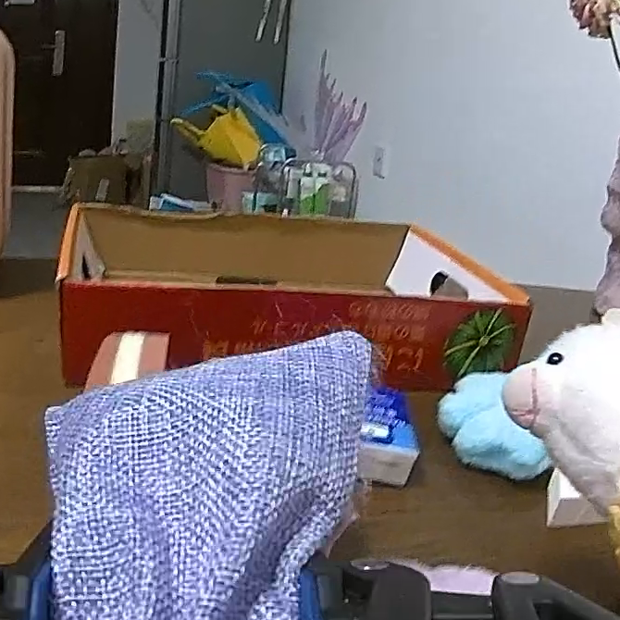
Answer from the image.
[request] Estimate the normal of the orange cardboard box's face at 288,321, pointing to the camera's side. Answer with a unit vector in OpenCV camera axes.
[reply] x=0.27, y=0.38, z=-0.88
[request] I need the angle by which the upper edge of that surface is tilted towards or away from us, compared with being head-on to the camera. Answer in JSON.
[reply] {"direction": "towards", "degrees": 24}
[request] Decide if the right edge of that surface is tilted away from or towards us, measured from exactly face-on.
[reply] Away.
